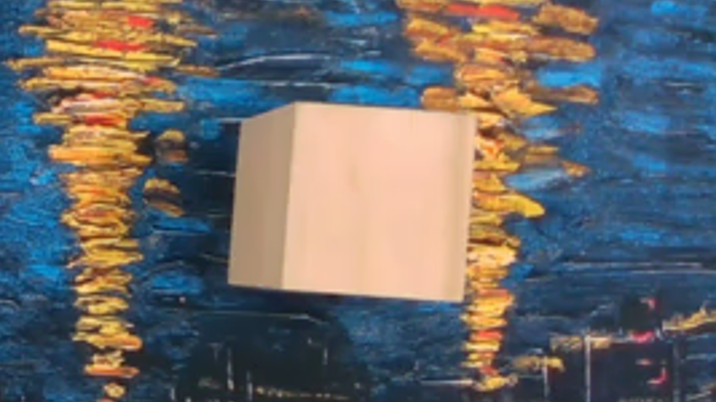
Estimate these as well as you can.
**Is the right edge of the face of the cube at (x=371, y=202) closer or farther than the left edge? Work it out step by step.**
Normal (right, down, forward): [0.37, -0.05, -0.93]
Result: Farther

